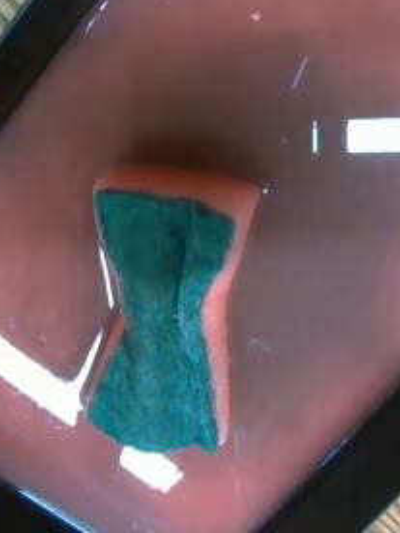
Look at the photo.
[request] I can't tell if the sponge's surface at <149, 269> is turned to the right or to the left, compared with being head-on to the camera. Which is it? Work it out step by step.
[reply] Normal (right, down, forward): (-0.19, 0.34, -0.92)
Result: Left
